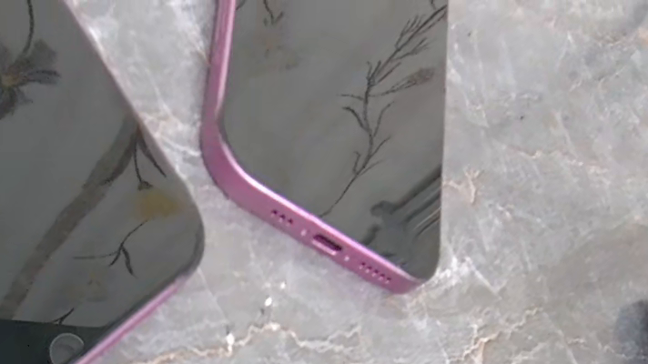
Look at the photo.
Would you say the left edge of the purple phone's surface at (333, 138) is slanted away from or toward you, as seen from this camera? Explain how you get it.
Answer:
Normal (right, down, forward): [0.64, -0.52, -0.57]
Result: toward
